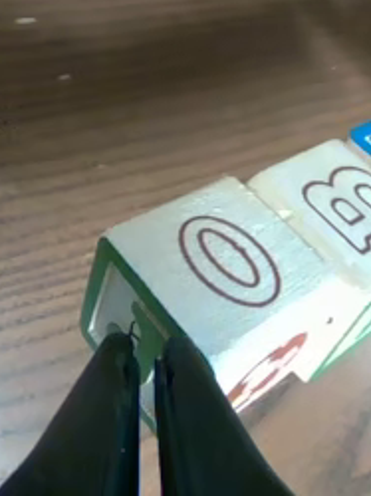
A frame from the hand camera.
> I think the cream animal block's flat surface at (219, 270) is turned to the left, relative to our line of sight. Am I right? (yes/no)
no
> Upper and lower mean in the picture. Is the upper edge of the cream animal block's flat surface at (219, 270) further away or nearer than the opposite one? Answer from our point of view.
further away
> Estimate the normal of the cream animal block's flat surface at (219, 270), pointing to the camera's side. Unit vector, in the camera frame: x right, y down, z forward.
(0.23, -0.55, -0.80)
